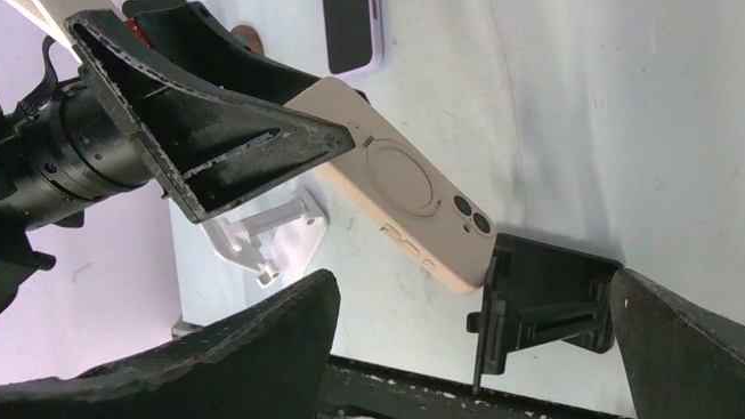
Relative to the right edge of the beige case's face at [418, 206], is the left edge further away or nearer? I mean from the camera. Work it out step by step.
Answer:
Normal (right, down, forward): x=0.43, y=-0.47, z=-0.77
Result: Nearer
